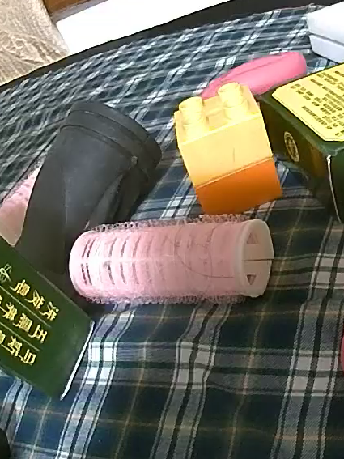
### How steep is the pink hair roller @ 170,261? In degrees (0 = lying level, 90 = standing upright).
0 degrees

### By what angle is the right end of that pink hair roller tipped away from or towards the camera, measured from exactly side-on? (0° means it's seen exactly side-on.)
towards by 34 degrees

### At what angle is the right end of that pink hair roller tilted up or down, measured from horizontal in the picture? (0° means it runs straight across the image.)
up by 5 degrees

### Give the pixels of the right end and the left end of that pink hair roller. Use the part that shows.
273,254 and 69,270

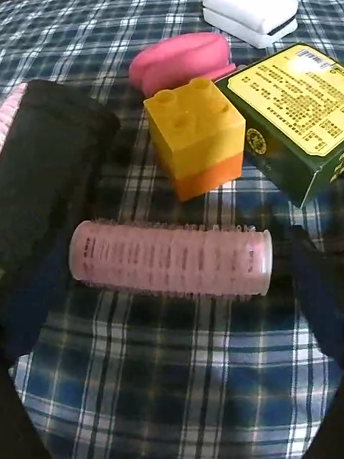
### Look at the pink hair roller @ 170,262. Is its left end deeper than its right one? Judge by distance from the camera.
yep

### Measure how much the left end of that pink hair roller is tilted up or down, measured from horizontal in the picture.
up by 3 degrees

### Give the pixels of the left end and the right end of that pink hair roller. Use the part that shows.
69,252 and 272,263

